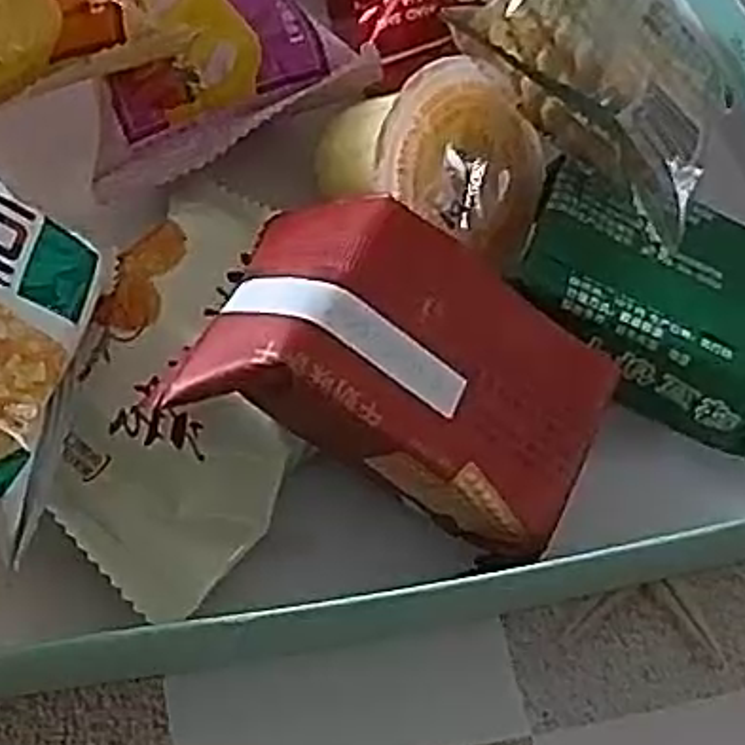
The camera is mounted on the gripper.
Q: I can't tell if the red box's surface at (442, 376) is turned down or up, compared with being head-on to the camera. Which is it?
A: Up
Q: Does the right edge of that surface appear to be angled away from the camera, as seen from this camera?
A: Yes
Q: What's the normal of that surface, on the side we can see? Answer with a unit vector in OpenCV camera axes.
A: [0.50, -0.18, -0.85]
